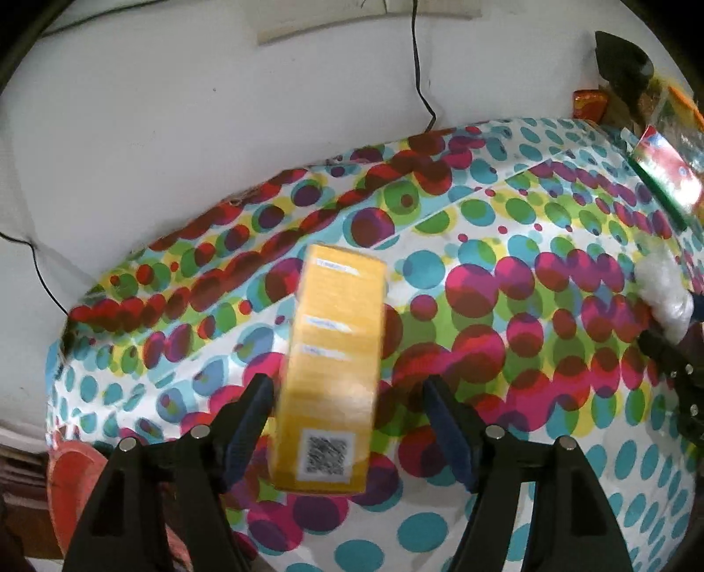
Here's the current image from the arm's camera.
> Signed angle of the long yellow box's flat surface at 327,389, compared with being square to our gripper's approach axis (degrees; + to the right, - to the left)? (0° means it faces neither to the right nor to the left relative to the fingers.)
12
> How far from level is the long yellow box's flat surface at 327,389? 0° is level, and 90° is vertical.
21°.
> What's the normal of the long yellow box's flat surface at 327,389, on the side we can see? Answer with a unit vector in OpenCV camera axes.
(0.20, -0.40, -0.89)
